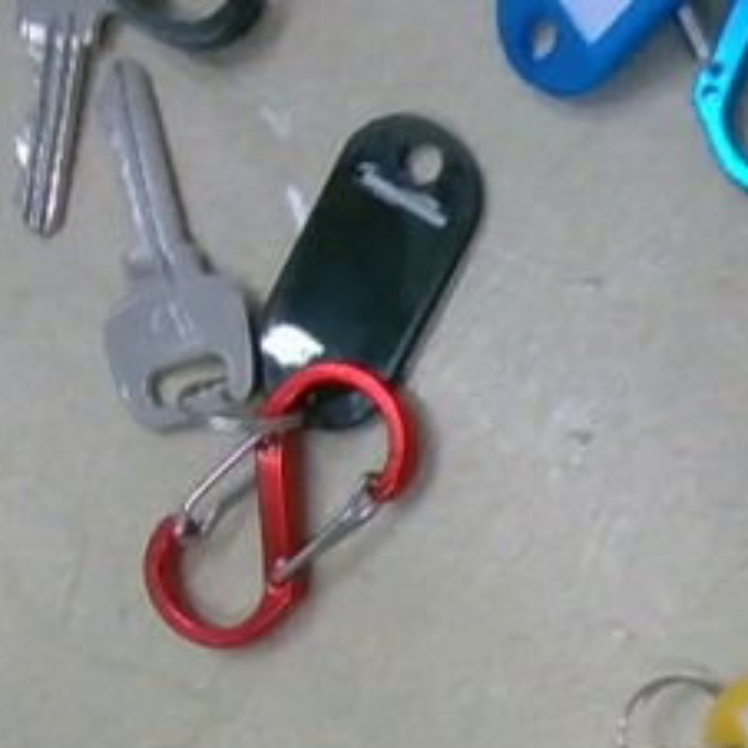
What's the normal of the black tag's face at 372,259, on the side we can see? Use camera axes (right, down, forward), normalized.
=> [-0.42, -0.17, -0.89]
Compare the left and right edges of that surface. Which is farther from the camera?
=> left
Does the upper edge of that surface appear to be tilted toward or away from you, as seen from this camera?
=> away
